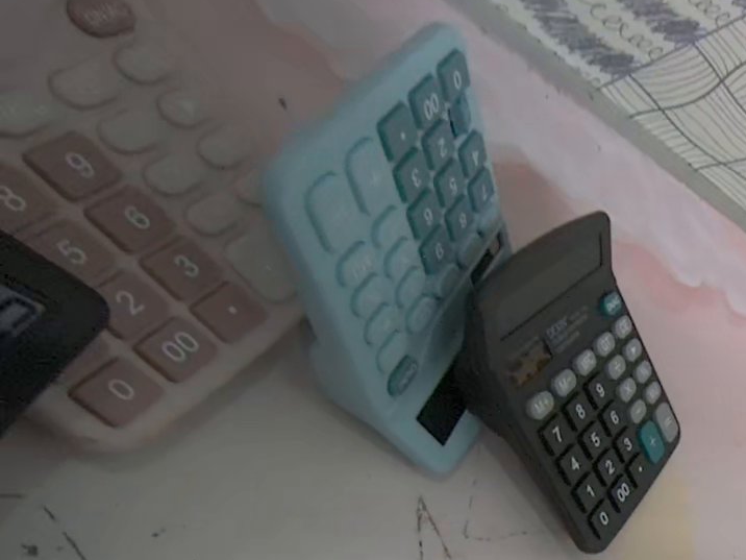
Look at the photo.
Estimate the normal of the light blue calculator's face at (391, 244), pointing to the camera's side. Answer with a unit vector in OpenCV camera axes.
x=0.85, y=0.19, z=-0.50
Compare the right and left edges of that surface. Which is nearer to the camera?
Left
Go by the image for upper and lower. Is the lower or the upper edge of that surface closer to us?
Upper
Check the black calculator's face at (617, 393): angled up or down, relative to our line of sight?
Up
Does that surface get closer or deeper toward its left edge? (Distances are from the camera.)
Closer
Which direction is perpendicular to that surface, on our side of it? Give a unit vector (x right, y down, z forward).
x=0.67, y=-0.19, z=-0.72
